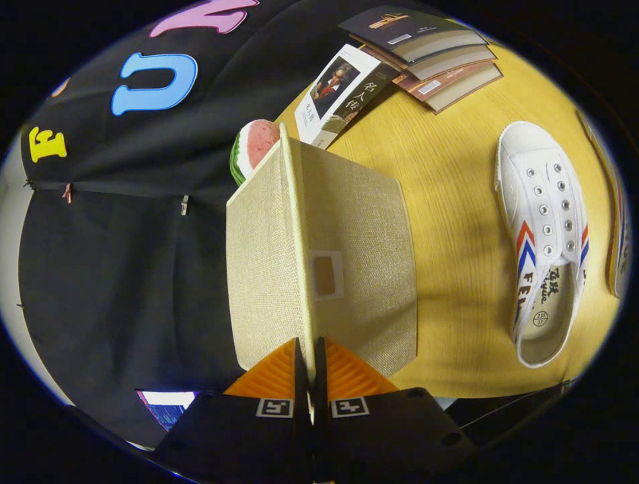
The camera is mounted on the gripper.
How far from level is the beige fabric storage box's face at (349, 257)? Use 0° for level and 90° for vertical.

84°

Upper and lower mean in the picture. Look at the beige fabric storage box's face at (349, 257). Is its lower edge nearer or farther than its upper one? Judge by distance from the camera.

Nearer

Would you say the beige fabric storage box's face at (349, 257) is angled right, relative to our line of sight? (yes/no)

Yes

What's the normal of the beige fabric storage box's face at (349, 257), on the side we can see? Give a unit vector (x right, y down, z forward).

(0.65, -0.18, -0.73)

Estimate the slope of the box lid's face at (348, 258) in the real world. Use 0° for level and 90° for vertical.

84°

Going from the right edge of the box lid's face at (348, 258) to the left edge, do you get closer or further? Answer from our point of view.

Closer

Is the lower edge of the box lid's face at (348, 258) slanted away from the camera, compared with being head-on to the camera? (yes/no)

No

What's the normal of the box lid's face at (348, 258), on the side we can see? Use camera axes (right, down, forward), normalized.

(0.66, -0.18, -0.73)

